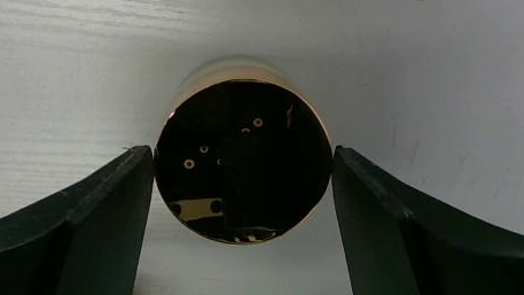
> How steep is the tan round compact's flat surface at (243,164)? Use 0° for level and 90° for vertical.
6°
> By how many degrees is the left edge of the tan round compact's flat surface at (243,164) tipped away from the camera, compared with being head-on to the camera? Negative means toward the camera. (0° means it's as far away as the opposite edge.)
-1
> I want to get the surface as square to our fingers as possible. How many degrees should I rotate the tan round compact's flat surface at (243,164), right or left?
turn it 2° left
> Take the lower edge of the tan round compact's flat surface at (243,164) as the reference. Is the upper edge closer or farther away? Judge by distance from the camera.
closer
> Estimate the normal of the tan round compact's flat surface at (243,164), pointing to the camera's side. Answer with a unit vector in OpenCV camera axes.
[0.05, 0.25, -0.97]
